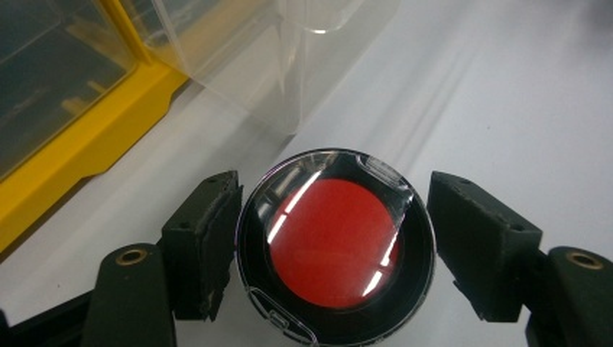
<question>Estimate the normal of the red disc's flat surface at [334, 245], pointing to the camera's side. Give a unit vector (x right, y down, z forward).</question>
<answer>x=0.01, y=-0.40, z=-0.92</answer>
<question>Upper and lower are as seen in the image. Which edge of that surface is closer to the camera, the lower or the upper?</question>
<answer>Lower</answer>
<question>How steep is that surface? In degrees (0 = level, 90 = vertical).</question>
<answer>4 degrees</answer>
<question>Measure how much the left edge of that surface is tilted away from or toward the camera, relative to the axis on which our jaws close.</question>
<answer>0 degrees</answer>
